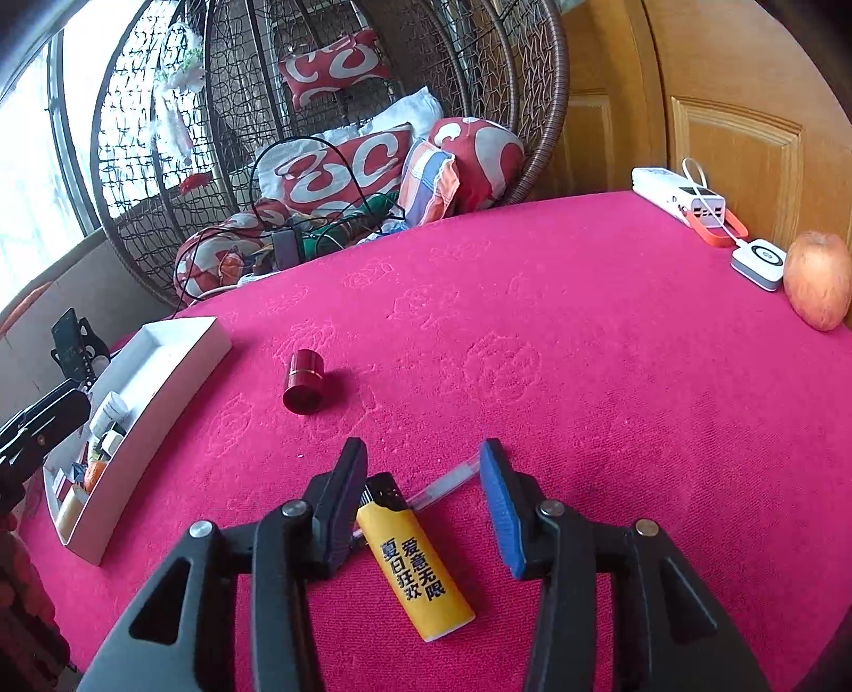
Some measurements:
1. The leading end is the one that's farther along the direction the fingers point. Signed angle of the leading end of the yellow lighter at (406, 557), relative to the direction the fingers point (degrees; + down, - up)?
-29
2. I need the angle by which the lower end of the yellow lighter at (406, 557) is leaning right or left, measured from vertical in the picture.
Right by 29°.
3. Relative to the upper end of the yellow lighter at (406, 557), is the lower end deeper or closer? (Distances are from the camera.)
Closer.
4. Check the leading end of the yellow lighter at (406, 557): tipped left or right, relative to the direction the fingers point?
Left.
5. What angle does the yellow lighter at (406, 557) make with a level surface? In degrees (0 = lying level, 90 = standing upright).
8°.
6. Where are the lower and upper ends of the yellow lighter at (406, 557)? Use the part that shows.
(451, 632) and (367, 478)
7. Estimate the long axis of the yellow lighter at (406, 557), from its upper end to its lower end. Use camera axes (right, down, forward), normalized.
(0.46, 0.59, -0.66)
